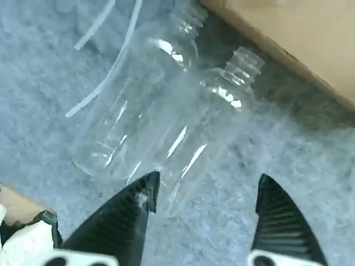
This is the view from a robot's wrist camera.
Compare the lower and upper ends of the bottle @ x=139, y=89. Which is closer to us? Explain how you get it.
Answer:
Ends: lower x=86, y=172; upper x=193, y=1
Axis, upper to lower (right, down, forward): x=-0.55, y=0.79, z=0.27
Result: The upper end.
